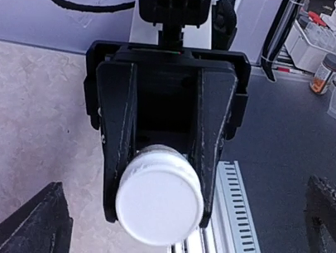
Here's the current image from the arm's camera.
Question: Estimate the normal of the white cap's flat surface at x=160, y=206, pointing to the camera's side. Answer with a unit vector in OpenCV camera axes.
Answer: (-0.02, 0.02, -1.00)

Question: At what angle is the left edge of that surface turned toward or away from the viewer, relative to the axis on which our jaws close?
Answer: Toward by 2 degrees

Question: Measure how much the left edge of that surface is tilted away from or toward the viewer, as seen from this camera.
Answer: Away by 3 degrees

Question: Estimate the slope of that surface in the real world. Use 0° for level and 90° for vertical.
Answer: 46 degrees

